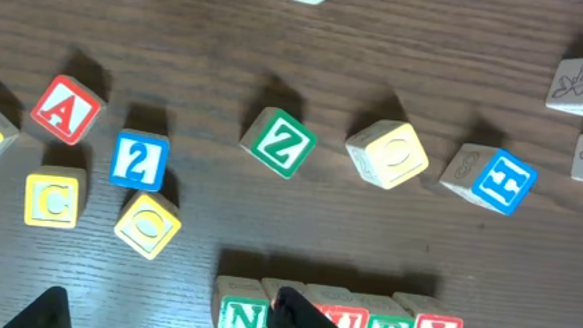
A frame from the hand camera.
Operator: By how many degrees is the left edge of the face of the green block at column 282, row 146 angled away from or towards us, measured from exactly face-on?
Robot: Towards us by 16 degrees
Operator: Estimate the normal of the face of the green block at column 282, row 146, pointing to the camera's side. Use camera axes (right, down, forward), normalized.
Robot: (0.29, 0.16, -0.94)
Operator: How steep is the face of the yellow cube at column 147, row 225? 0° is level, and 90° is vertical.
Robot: 1 degree
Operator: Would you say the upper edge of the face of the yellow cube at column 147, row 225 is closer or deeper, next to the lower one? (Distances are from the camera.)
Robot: Closer
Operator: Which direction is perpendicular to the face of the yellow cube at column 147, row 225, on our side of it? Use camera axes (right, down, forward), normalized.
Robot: (0.31, 0.17, -0.94)
